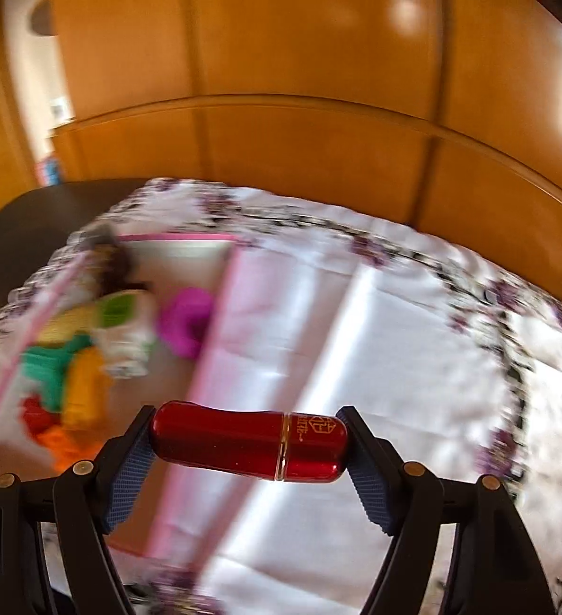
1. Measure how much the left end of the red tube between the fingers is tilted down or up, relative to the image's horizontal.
7° up.
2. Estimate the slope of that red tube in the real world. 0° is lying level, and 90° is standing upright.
0°.
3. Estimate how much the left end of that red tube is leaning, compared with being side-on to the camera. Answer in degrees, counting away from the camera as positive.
4
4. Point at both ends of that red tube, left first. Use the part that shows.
(150, 427) and (345, 453)
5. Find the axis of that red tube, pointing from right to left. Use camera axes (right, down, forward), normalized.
(-1.00, -0.10, 0.00)
